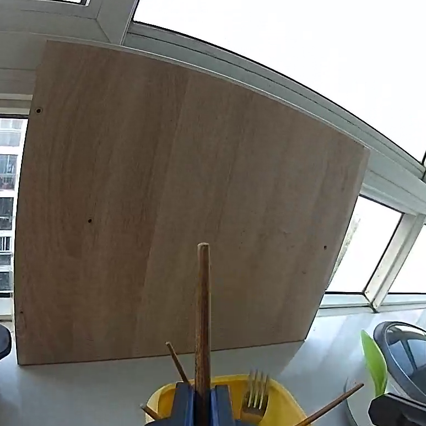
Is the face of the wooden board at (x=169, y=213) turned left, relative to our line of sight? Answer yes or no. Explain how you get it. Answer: Normal (right, down, forward): [0.48, 0.26, -0.84]
Result: No.
